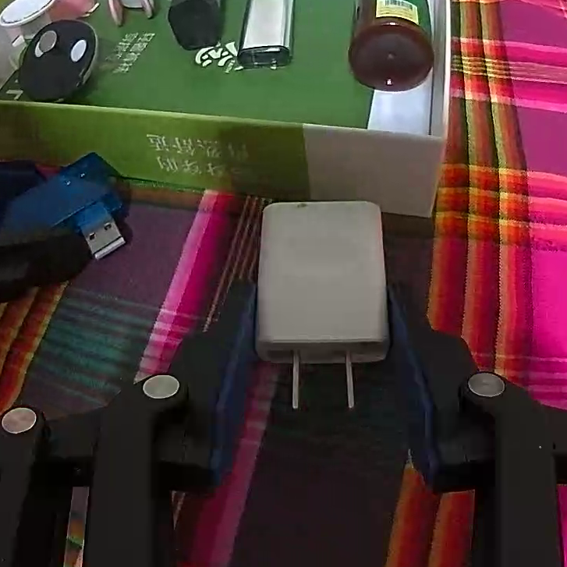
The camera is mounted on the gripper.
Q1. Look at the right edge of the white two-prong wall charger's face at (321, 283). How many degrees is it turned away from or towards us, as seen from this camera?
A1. towards by 4°

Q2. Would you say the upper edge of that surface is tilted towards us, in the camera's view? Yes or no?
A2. no

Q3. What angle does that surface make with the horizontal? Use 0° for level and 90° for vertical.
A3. 2°

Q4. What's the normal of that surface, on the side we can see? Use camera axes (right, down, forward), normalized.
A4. x=-0.14, y=-0.40, z=-0.91

